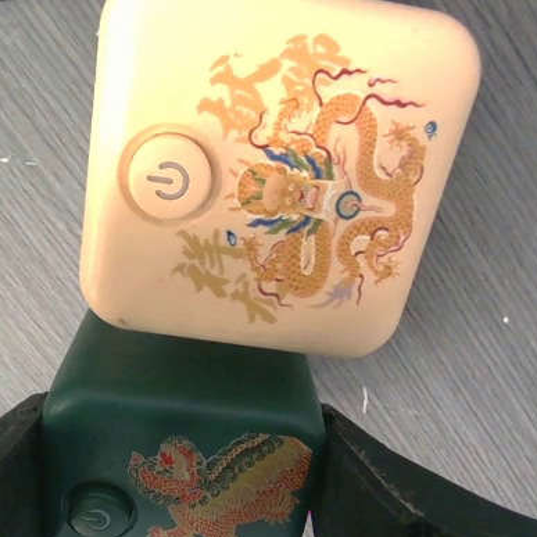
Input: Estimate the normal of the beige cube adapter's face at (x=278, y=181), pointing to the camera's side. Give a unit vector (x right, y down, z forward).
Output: [0.08, 0.28, -0.96]
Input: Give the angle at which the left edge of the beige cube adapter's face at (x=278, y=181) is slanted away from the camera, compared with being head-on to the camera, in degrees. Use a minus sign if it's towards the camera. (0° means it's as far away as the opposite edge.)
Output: -6
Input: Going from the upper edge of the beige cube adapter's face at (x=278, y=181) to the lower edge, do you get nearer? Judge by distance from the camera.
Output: No
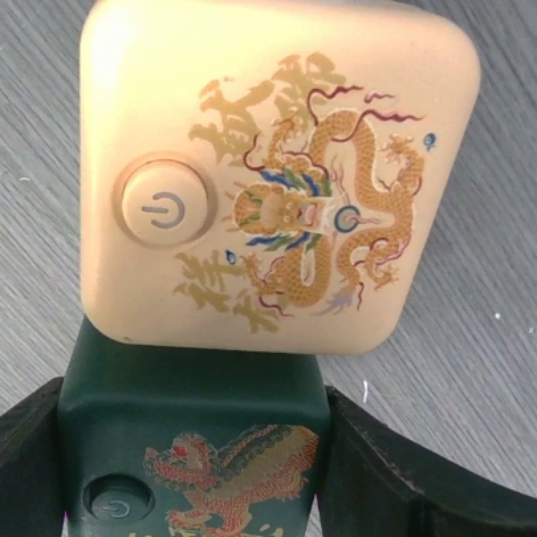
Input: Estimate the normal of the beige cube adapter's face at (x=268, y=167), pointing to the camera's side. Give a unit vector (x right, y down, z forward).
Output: [0.09, 0.43, -0.90]
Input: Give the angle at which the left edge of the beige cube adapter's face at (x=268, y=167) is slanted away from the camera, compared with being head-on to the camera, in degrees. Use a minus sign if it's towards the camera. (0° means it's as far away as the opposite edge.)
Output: -6
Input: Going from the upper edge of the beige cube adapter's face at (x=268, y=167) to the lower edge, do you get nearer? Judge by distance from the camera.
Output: No
